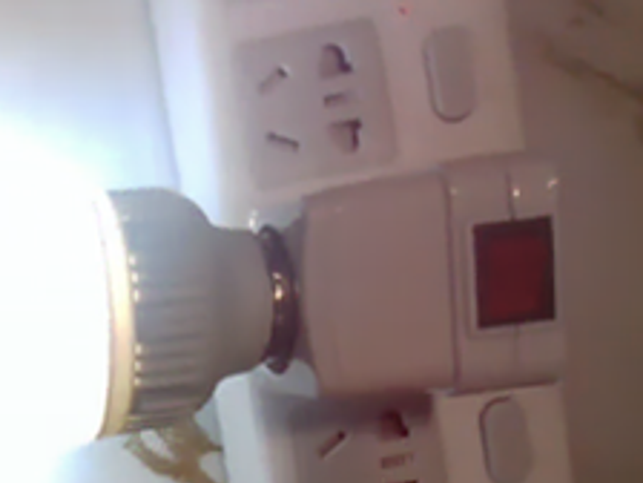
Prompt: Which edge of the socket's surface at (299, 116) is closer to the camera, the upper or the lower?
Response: The lower edge

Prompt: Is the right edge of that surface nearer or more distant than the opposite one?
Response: More distant

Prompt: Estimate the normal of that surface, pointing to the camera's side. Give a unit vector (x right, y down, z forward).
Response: x=0.34, y=-0.09, z=-0.94

